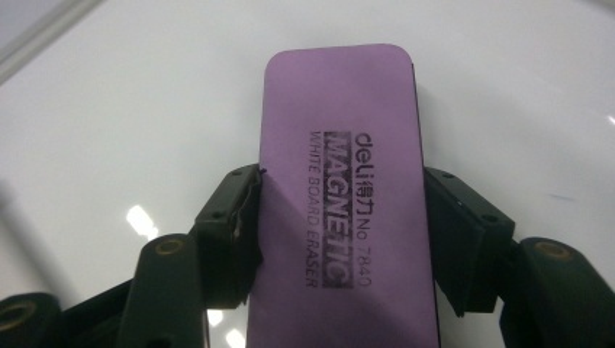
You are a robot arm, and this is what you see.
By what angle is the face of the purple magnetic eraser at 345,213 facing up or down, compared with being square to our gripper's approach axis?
Up by 31 degrees
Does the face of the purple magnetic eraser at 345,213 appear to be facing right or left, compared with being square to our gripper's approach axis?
Left
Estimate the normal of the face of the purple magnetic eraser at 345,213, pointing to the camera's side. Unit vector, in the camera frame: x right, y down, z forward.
x=-0.11, y=-0.24, z=-0.97
